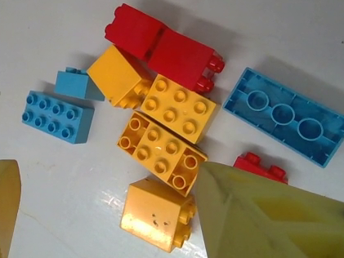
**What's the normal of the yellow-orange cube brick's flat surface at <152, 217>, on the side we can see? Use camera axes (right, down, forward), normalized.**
[-0.31, 0.03, -0.95]

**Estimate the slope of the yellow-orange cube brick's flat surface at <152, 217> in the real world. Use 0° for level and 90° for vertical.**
0°

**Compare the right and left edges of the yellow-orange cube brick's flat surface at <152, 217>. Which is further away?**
left

